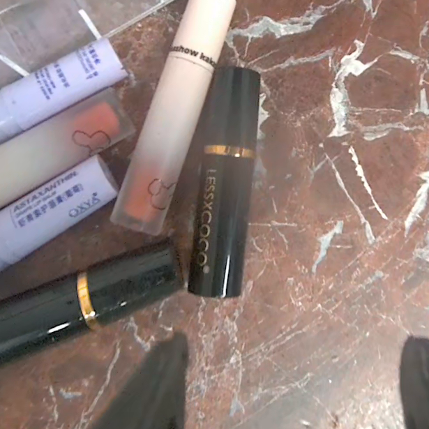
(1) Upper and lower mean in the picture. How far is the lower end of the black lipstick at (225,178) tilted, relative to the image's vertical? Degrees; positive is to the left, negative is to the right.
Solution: 5
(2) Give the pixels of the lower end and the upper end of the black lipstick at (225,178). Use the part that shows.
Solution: (215,297) and (233,67)
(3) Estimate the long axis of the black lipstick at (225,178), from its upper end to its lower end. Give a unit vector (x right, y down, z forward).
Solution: x=-0.07, y=1.00, z=0.00
